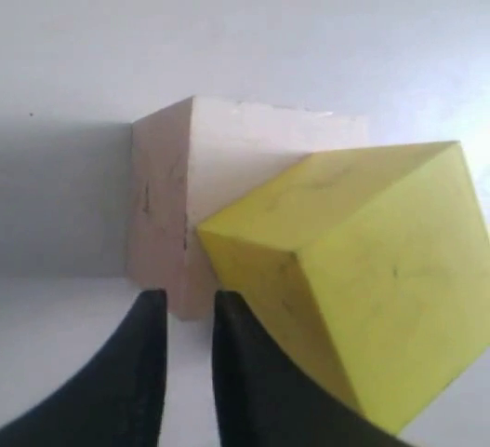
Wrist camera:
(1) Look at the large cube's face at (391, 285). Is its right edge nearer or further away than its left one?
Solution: further away
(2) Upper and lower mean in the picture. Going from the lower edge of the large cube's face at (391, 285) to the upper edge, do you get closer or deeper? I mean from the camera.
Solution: closer
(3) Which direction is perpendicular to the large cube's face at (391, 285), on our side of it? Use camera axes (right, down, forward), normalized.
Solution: x=0.49, y=0.07, z=-0.87
